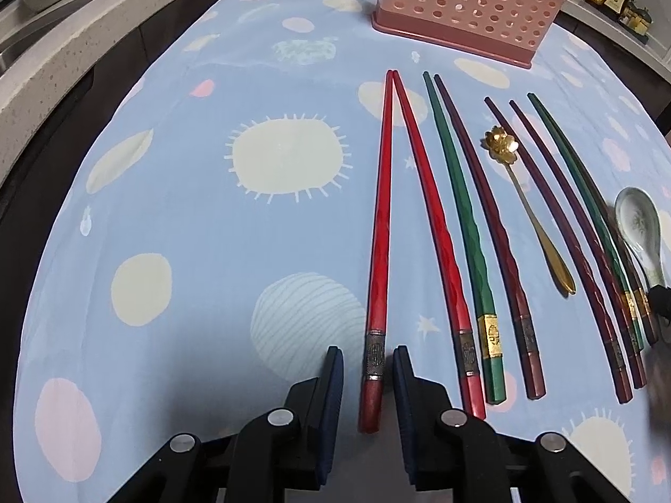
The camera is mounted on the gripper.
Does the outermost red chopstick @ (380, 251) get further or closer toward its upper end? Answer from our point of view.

Further.

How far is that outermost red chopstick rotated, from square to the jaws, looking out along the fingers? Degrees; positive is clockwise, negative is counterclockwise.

5

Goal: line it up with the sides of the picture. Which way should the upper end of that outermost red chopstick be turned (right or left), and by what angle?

Turn it left by 3°.

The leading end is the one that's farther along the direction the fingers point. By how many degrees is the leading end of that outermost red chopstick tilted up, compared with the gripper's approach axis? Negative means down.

48

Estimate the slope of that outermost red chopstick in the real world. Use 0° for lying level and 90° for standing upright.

0°.

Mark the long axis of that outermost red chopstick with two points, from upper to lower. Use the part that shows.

(389, 70) and (368, 433)

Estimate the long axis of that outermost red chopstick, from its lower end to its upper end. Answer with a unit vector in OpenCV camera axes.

(0.11, -0.87, 0.48)

